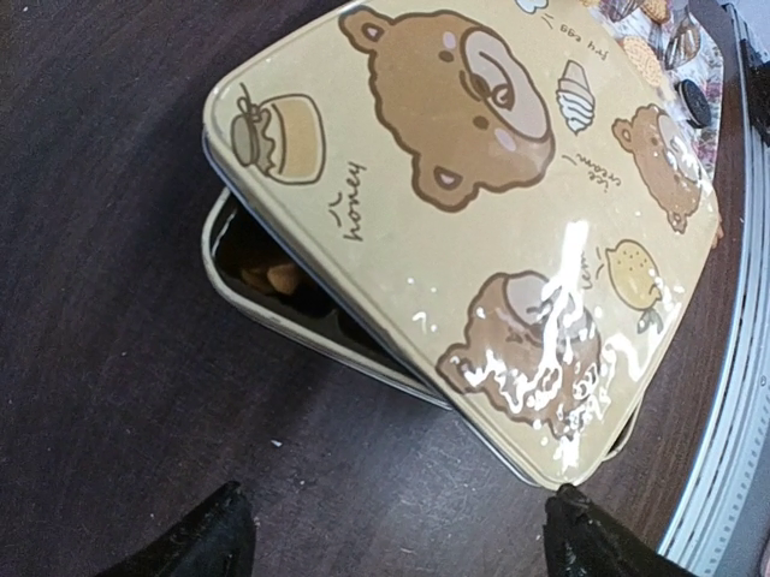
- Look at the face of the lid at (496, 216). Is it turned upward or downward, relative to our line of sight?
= Upward
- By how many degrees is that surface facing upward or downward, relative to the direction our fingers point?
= Upward by 30°
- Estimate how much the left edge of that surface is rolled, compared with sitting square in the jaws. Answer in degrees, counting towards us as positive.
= 16
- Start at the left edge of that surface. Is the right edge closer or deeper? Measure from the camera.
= Deeper
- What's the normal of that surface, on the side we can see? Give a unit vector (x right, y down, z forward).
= x=0.24, y=-0.12, z=-0.96
